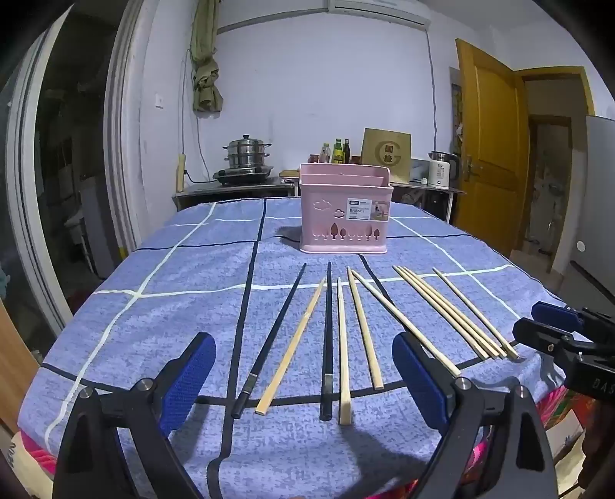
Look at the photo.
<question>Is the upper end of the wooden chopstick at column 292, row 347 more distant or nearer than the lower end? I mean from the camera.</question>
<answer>More distant</answer>
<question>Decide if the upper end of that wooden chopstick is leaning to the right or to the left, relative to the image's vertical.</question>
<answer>Right</answer>
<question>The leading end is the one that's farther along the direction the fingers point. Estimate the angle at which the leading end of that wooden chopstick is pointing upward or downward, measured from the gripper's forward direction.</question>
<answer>Up by 13 deg</answer>
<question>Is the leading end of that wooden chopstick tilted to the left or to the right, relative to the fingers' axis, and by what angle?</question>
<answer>Right by 18 deg</answer>
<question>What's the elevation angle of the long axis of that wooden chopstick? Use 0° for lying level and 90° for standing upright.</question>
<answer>0 deg</answer>
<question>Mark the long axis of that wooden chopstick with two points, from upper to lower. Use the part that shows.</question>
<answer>column 324, row 278 and column 259, row 414</answer>
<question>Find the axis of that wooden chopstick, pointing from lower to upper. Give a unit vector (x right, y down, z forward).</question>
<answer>(0.28, -0.38, 0.88)</answer>
